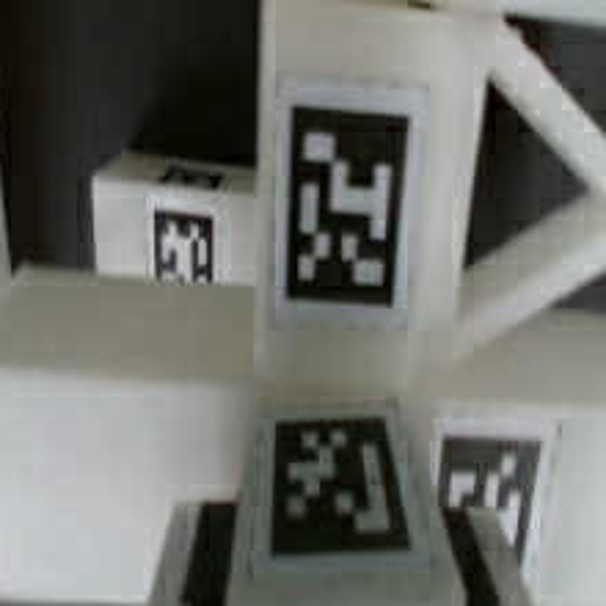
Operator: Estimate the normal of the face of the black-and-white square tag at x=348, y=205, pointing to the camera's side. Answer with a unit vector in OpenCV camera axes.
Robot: [0.01, 0.39, -0.92]
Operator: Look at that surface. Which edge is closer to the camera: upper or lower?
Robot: upper
